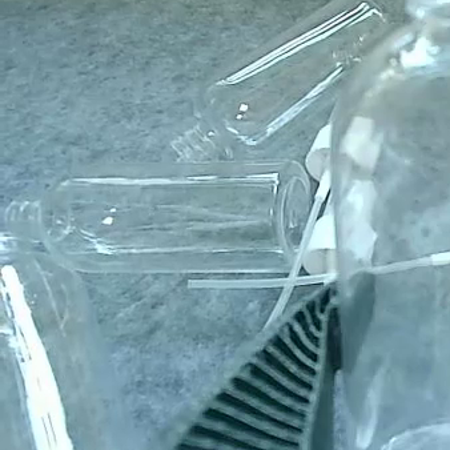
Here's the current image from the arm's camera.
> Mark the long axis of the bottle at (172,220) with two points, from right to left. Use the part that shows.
(311,214) and (7,225)
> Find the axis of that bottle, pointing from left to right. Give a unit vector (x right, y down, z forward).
(0.91, -0.02, -0.41)
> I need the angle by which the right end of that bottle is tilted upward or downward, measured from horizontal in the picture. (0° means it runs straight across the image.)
up by 2°
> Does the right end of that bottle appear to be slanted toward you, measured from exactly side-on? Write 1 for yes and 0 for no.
1
